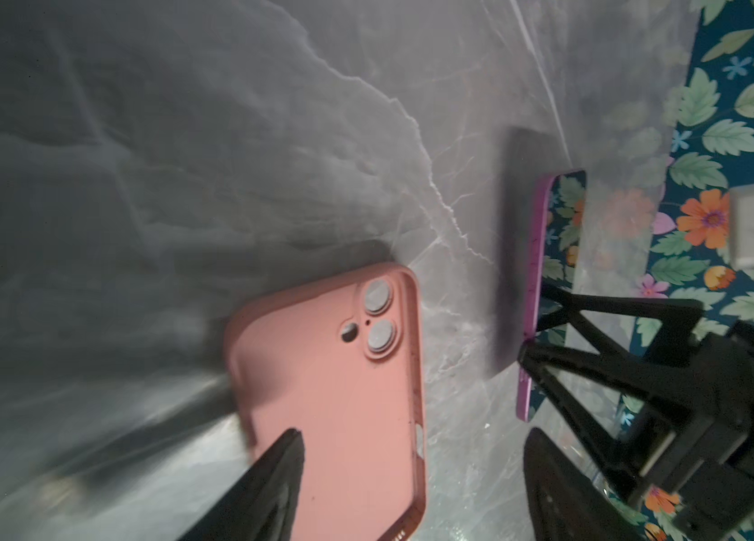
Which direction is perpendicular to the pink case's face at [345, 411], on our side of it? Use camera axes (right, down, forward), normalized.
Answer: [0.57, 0.22, -0.79]
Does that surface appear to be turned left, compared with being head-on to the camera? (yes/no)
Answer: No.
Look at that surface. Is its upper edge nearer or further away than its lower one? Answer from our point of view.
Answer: Nearer.
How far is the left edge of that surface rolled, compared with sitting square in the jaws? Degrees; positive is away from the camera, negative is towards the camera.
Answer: -41
